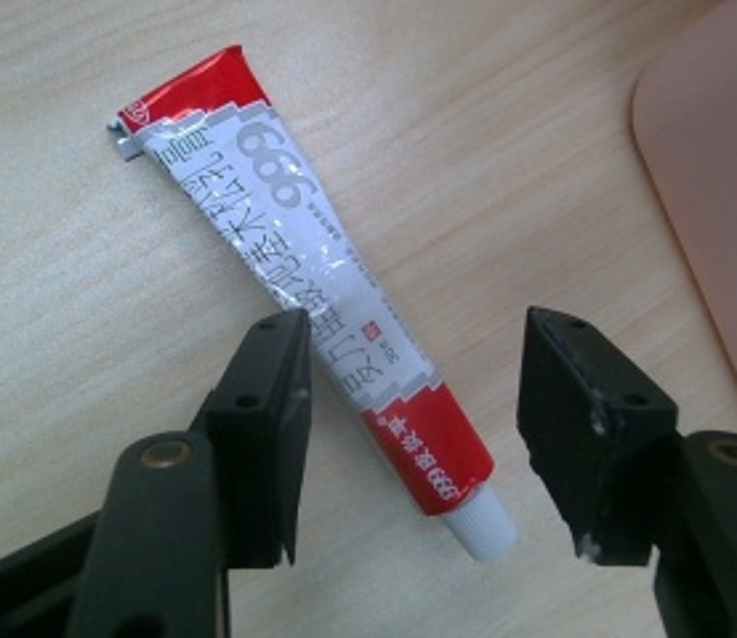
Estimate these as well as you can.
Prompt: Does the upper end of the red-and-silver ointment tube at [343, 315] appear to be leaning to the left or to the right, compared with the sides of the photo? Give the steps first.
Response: Ends: upper [179, 72]; lower [503, 552]
Result: left

